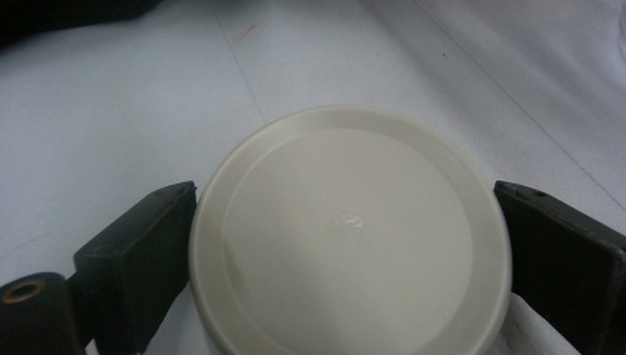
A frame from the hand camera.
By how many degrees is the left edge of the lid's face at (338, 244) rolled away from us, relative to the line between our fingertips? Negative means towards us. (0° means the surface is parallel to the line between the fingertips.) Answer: 3
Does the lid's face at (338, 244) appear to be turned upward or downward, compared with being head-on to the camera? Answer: up
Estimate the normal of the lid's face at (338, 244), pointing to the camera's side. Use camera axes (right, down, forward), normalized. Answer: x=-0.03, y=-0.48, z=-0.87
